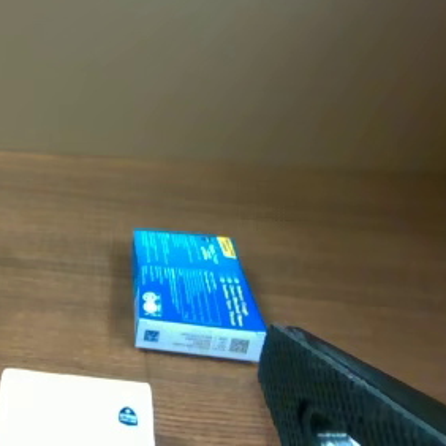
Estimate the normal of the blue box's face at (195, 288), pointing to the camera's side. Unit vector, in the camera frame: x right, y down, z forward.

[0.14, -0.84, -0.53]

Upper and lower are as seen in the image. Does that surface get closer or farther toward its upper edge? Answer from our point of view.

farther

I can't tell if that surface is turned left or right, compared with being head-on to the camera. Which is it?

right

